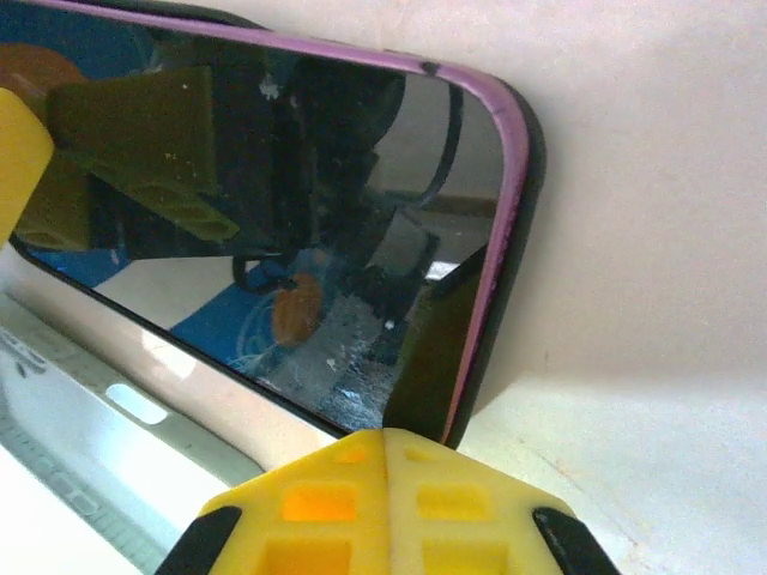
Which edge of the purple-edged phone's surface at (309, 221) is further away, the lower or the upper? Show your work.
Normal (right, down, forward): x=-0.45, y=0.34, z=-0.82
Result: the lower edge
